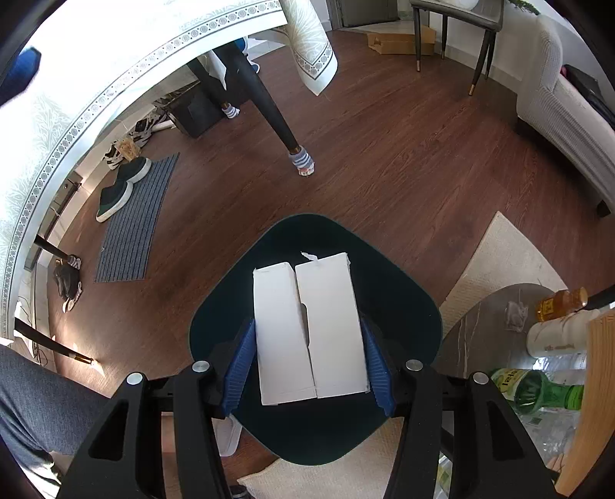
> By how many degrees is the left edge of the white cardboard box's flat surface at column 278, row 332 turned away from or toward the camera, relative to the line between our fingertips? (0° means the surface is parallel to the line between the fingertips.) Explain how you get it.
Normal (right, down, forward): (-0.23, -0.55, -0.80)
Line between the fingertips: (1.00, 0.00, 0.00)
Result: 14° away
